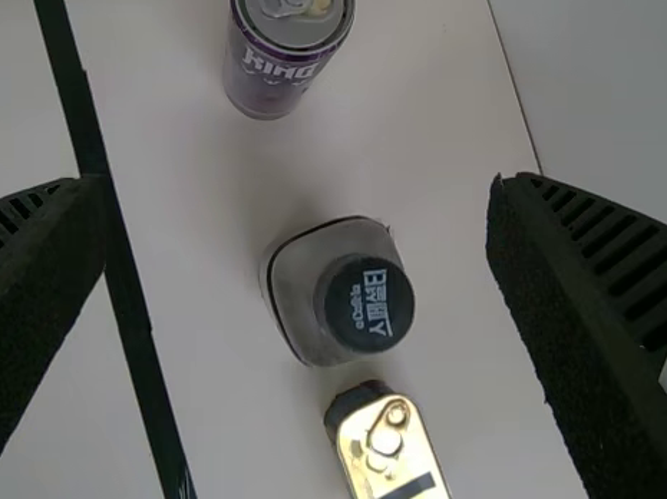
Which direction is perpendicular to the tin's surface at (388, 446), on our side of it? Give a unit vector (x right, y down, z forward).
[0.20, 0.08, -0.98]
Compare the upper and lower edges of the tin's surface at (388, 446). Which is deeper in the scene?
Lower.
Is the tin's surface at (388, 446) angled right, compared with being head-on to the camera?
Yep.
